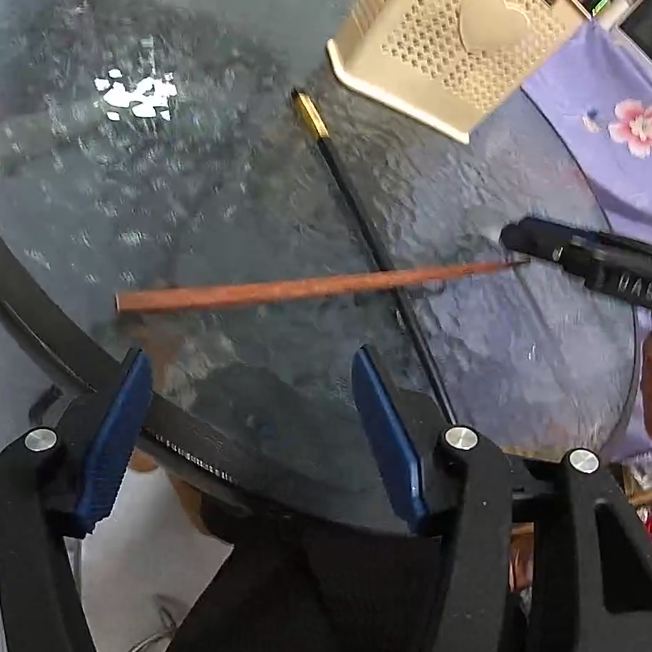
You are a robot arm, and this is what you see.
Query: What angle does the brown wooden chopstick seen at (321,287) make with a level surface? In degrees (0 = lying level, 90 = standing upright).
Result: 1 degree
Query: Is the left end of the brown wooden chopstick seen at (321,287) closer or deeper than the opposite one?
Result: Closer
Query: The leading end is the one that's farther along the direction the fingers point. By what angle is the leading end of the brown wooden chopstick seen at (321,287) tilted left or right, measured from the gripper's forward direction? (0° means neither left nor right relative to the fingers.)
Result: 63 degrees right
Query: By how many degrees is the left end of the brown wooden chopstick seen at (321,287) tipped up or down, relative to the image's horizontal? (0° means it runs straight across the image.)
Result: 6 degrees down
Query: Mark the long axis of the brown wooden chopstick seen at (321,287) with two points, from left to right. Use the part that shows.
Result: (115,304) and (525,262)
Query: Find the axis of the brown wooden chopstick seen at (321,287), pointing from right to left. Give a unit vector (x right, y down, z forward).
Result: x=-0.79, y=0.13, z=-0.60
